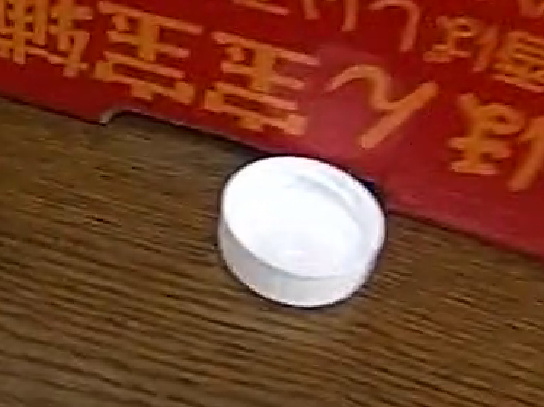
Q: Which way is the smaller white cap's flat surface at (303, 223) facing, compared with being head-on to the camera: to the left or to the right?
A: right
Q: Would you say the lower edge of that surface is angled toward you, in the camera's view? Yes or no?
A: yes
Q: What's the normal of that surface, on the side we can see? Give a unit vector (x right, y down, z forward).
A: x=0.18, y=-0.68, z=-0.71
